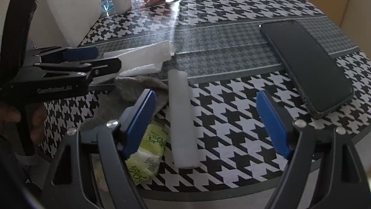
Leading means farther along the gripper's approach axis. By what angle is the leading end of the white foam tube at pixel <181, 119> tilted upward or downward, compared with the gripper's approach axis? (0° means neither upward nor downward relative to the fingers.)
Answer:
up by 24 degrees
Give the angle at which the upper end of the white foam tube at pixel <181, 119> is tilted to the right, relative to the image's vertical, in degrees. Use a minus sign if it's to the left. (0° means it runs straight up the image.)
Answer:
-5
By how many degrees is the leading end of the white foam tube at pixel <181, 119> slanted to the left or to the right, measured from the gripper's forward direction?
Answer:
left by 10 degrees
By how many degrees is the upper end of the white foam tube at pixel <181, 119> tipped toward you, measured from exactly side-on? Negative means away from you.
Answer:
-29
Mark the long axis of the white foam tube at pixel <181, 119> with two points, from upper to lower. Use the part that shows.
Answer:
<178, 69> and <187, 168>
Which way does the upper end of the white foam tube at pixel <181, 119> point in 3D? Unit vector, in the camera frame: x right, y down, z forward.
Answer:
x=-0.07, y=-0.85, z=0.52
